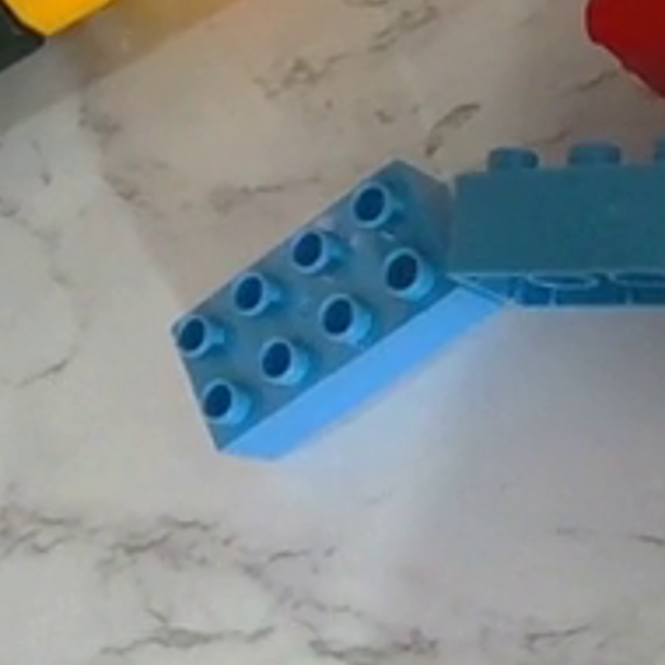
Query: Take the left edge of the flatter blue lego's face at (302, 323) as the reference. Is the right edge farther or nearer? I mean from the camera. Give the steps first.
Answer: Normal (right, down, forward): (-0.54, -0.17, -0.82)
Result: nearer
